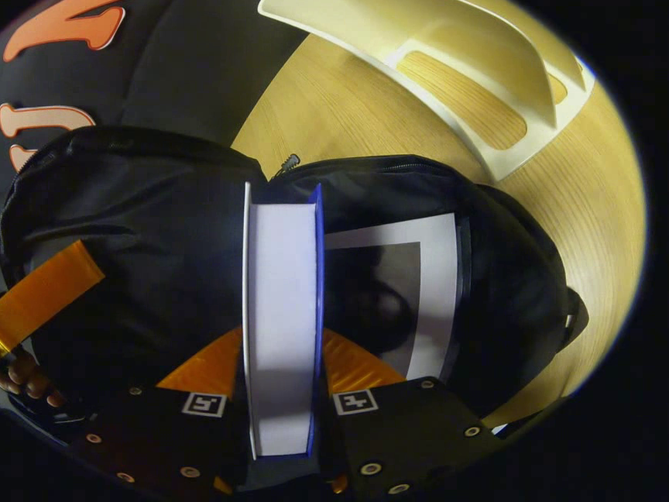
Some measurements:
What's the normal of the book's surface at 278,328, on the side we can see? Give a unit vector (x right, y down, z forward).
(0.25, -0.14, -0.96)
